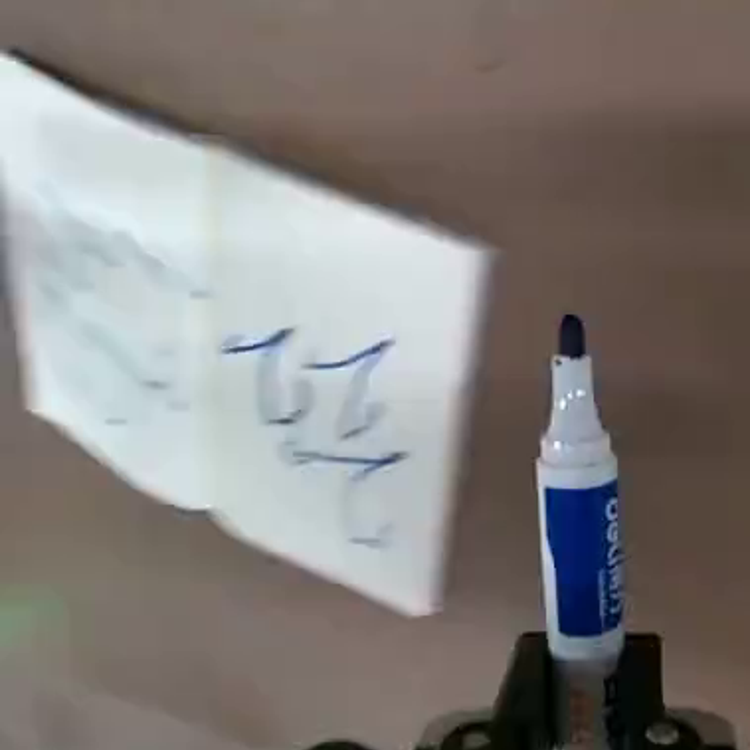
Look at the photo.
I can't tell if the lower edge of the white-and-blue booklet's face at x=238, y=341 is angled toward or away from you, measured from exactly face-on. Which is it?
Away.
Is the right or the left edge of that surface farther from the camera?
Left.
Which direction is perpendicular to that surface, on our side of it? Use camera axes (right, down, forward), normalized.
[-0.59, 0.36, -0.72]
